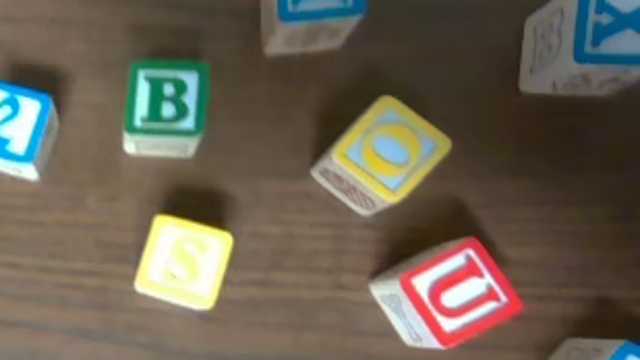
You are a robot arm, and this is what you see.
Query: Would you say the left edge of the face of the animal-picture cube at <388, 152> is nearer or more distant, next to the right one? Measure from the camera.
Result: Nearer.
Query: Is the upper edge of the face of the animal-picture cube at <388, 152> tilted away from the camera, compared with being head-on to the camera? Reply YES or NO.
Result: YES
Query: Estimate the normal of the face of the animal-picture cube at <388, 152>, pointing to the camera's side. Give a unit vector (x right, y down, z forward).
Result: [0.24, -0.18, -0.96]
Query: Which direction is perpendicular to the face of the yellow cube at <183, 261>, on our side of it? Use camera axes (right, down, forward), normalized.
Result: [0.22, -0.18, -0.96]
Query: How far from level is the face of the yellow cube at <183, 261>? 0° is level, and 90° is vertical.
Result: 2°.
